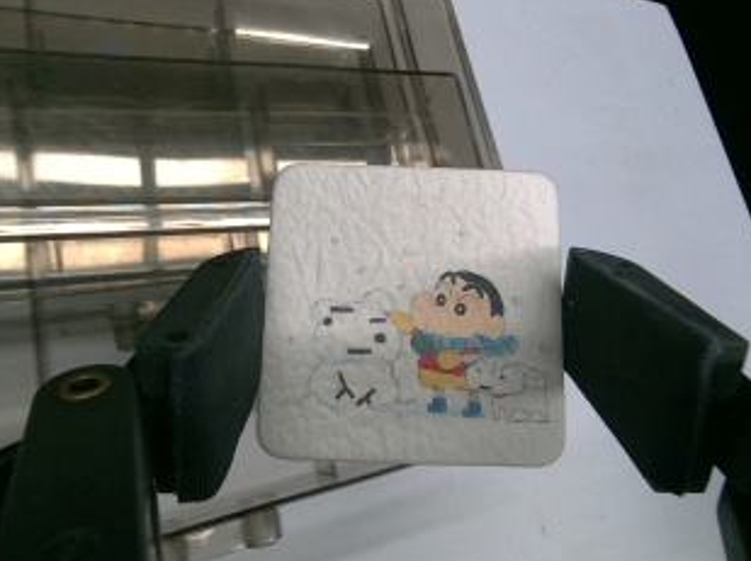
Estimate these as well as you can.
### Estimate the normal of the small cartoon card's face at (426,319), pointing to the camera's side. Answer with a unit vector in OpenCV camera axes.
(-0.01, -0.17, -0.98)

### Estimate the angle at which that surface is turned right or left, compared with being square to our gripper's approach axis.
0 degrees.

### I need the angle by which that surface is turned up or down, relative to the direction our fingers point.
27 degrees up.

